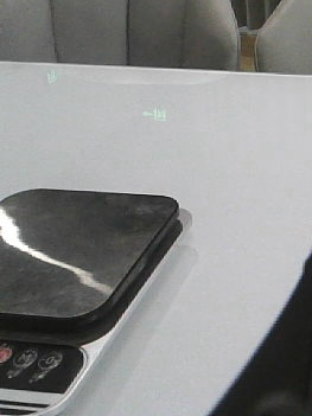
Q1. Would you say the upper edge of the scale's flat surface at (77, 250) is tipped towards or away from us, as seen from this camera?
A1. away

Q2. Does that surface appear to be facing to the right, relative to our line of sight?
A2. no

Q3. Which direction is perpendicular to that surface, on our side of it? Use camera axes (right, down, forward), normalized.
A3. x=-0.14, y=-0.86, z=-0.49

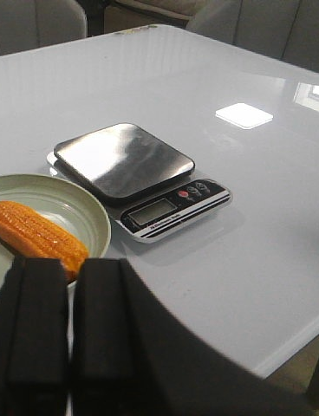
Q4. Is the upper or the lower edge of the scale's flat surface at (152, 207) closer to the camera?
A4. lower

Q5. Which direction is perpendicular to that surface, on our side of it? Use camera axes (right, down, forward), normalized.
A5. x=0.19, y=-0.72, z=-0.67

